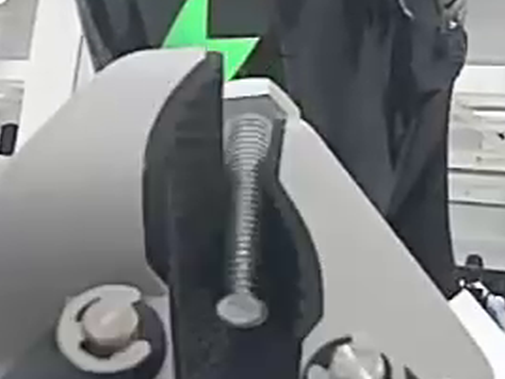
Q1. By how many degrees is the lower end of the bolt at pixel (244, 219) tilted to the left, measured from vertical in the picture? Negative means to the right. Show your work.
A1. Ends: lower (239, 328); upper (248, 111)
Result: 3

